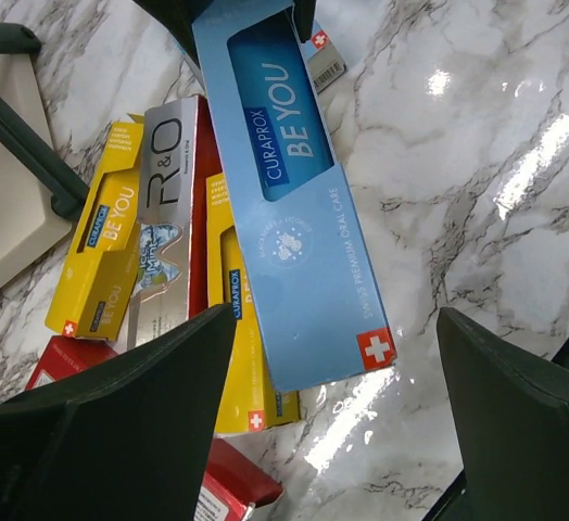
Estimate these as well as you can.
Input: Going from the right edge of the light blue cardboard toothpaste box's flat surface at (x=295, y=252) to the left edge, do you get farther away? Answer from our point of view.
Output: Yes.
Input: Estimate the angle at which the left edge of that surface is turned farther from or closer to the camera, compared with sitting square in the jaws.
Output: 5° farther from the camera.
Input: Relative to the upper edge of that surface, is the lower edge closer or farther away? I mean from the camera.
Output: Closer.
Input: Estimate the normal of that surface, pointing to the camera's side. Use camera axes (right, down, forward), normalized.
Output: (-0.24, -0.21, -0.95)
